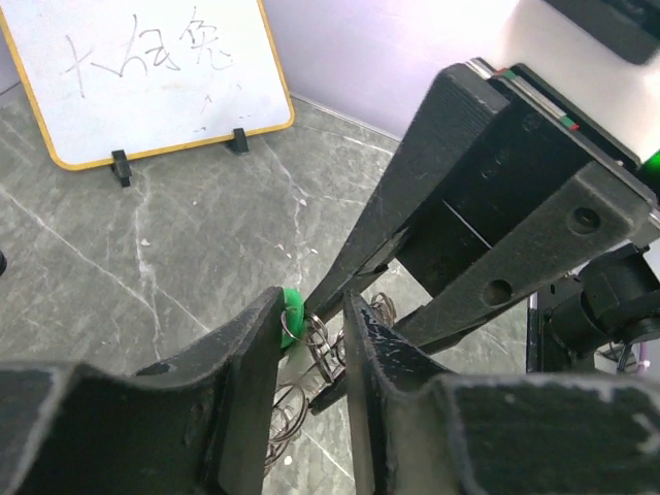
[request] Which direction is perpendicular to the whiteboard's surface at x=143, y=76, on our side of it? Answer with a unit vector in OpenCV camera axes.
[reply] (0.48, -0.04, -0.87)
